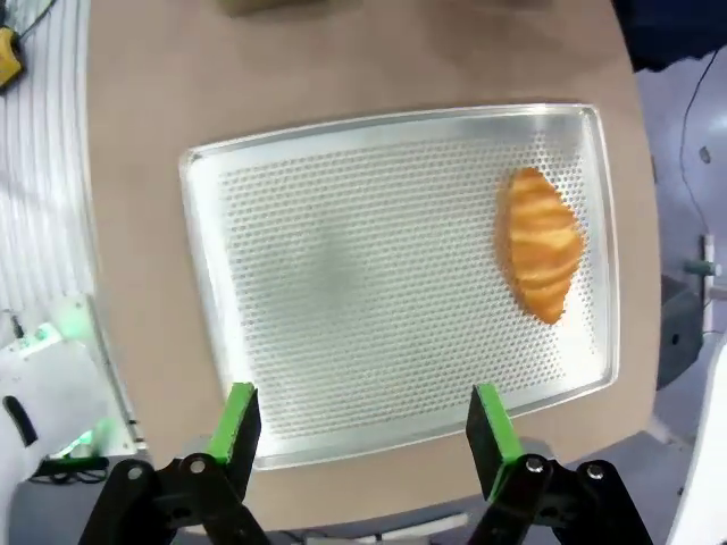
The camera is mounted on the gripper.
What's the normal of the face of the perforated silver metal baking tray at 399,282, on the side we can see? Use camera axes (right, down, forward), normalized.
(0.10, 0.11, -0.99)
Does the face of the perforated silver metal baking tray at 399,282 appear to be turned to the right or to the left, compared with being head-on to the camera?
Right
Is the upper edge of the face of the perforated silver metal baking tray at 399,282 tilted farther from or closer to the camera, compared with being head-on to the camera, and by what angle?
8° closer
